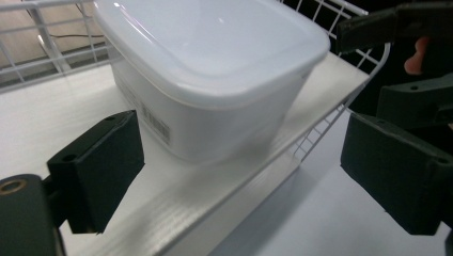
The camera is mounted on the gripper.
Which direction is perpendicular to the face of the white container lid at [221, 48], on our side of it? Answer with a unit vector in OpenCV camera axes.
x=0.18, y=-0.63, z=-0.76
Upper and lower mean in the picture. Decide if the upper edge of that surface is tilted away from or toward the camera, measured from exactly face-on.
Away from the camera.
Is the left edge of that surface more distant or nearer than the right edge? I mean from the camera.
Nearer.
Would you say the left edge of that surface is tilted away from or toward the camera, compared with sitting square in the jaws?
Toward the camera.
